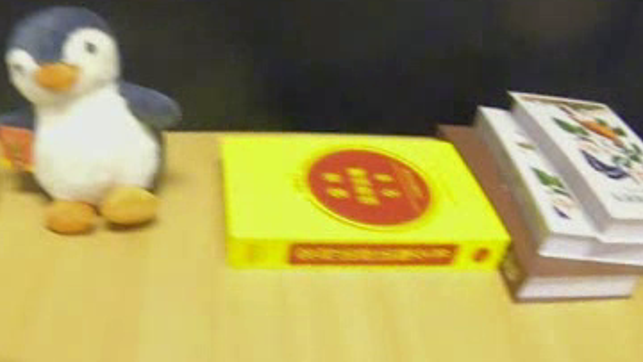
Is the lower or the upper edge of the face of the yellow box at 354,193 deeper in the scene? the upper edge
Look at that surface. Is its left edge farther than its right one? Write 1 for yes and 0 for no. 0
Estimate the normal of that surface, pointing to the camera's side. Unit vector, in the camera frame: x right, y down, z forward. (0.14, -0.81, -0.57)
